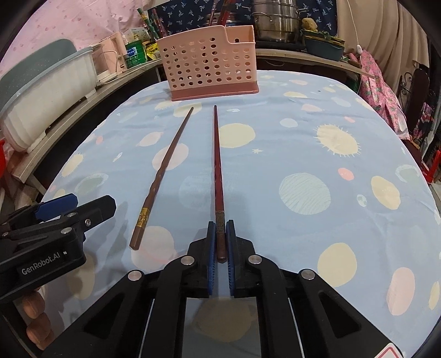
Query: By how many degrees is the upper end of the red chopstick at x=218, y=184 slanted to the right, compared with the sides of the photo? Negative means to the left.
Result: -3
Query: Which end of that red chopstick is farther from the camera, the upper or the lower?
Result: Upper.
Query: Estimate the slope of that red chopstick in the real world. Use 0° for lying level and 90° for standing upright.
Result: 1°.
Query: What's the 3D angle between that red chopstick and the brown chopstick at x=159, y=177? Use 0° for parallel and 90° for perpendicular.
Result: 8°.
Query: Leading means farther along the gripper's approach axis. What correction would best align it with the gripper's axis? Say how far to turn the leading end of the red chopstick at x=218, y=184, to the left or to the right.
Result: Turn it right by 3°.
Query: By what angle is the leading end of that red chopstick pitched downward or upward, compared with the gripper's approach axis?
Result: Up by 35°.
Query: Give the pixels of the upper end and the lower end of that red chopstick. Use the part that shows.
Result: x=215, y=105 and x=222, y=263
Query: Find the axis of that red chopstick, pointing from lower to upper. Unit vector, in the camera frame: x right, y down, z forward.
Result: (-0.04, -0.74, 0.67)
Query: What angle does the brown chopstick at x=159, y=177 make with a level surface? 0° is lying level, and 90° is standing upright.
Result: 0°.
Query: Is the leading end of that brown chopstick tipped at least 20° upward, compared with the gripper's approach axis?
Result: Yes.
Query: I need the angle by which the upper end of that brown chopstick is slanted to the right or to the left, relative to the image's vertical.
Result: Right by 23°.
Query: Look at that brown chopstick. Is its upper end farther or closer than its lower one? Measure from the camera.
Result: Farther.
